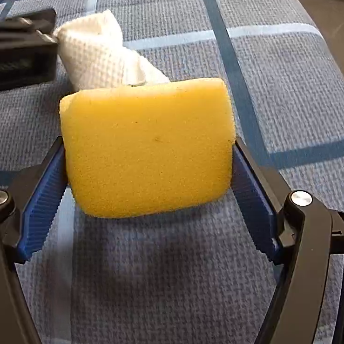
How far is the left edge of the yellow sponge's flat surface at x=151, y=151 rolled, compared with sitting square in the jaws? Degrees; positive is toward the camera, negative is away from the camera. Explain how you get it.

Normal (right, down, forward): (0.20, 0.20, -0.96)
Line between the fingertips: (1.00, -0.01, 0.09)
Result: 6

